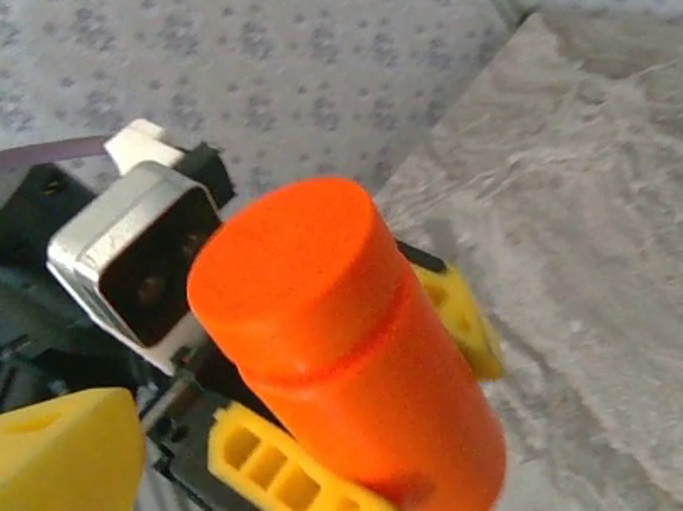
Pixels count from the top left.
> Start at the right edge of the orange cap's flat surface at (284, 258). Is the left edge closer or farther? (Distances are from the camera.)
Farther
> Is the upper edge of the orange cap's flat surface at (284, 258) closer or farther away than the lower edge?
Farther away
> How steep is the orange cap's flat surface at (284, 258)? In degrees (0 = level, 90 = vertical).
15°
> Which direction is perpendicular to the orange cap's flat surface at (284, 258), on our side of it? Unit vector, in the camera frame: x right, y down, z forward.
(-0.39, -0.66, -0.64)
